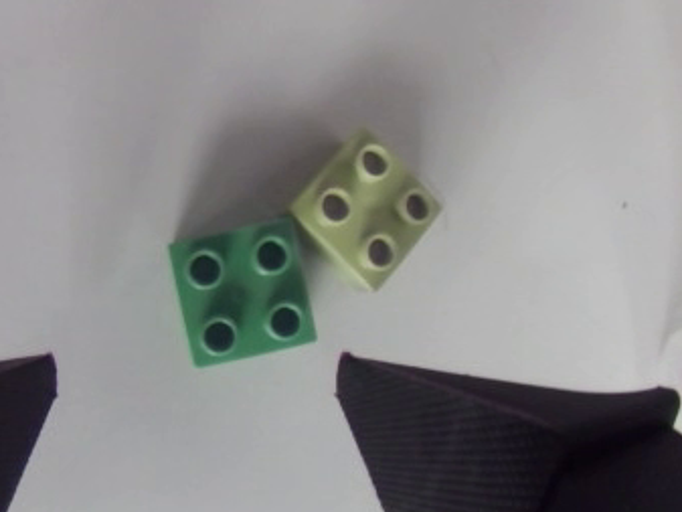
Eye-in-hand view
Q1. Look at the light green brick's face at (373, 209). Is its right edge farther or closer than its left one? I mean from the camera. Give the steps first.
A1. Normal (right, down, forward): [0.26, -0.04, -0.97]
Result: farther

